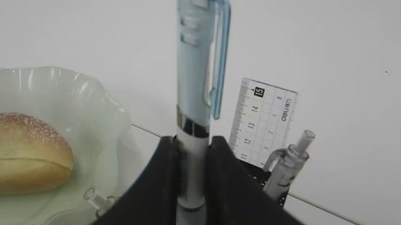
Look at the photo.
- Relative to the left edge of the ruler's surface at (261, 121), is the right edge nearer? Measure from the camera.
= yes
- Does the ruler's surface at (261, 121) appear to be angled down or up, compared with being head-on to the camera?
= down
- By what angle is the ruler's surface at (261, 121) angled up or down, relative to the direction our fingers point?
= up by 6 degrees
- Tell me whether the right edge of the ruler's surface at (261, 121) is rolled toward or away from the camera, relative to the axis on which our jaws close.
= toward the camera
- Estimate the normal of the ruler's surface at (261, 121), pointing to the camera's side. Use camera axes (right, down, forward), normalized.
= (-0.45, 0.36, -0.82)
